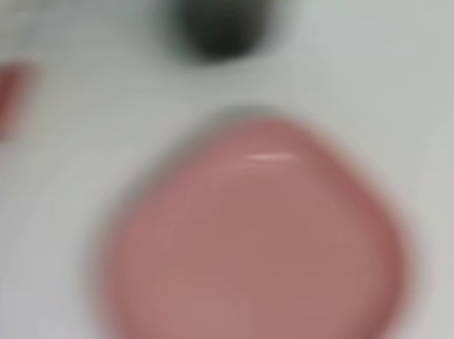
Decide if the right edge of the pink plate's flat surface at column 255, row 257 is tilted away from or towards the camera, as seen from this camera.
Away

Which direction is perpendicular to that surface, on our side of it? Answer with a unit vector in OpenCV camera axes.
x=0.20, y=-0.22, z=-0.96

